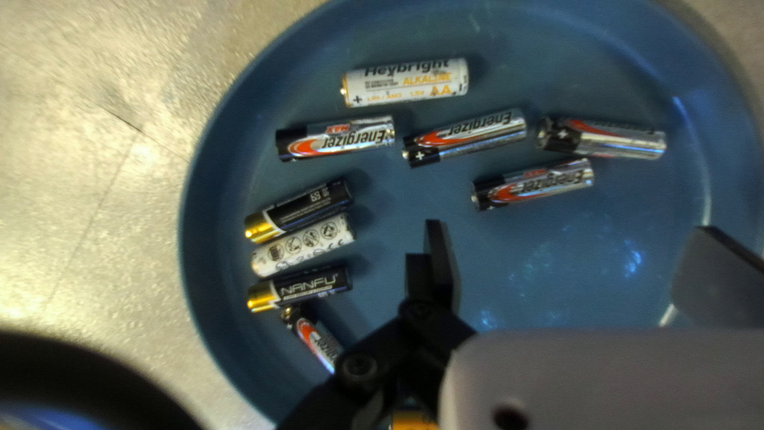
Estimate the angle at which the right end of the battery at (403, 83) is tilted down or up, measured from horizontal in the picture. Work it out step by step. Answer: Ends: right (468, 73); left (340, 92)
Result: 8 deg up
